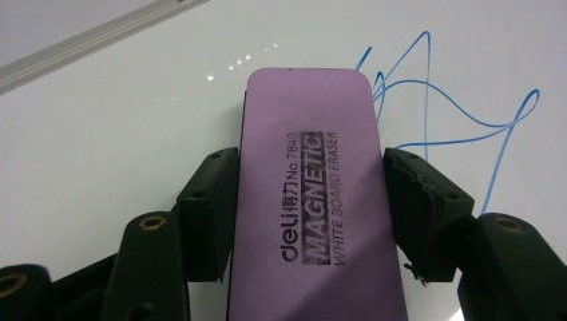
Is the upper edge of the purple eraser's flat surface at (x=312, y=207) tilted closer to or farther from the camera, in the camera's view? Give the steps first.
Normal (right, down, forward): [0.01, -0.43, -0.90]
Result: farther
